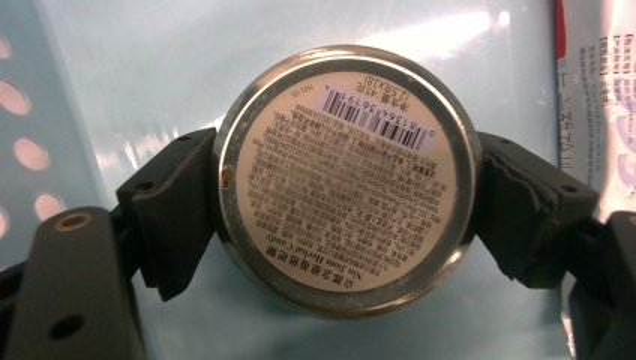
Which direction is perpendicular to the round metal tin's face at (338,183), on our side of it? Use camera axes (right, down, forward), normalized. [-0.02, 0.07, -1.00]
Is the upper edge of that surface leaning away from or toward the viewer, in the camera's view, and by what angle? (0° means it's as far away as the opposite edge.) 4° toward the viewer.
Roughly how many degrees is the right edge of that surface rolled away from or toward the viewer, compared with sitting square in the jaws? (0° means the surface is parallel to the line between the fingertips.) 1° toward the viewer.
